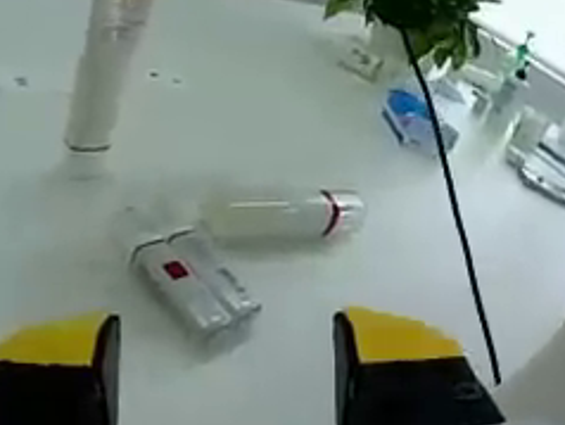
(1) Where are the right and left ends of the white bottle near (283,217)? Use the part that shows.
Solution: (364,213) and (202,218)
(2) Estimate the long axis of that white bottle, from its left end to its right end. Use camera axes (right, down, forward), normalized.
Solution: (0.84, -0.01, 0.54)
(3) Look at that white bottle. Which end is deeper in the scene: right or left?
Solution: right
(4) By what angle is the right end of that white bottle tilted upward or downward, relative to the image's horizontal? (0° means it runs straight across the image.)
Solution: up by 2 degrees
